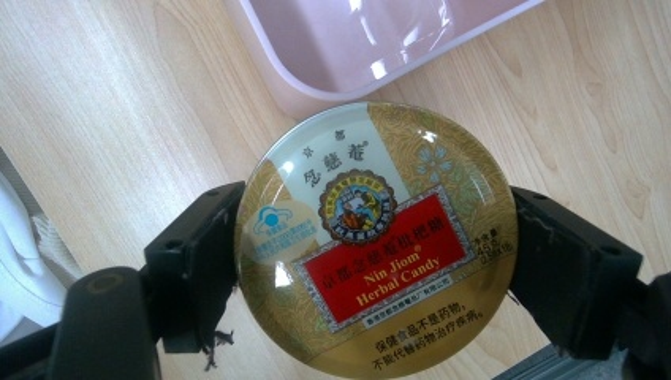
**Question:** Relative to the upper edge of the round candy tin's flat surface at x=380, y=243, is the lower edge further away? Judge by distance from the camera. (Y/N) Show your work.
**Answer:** Normal (right, down, forward): x=0.05, y=0.13, z=-0.99
Result: Y

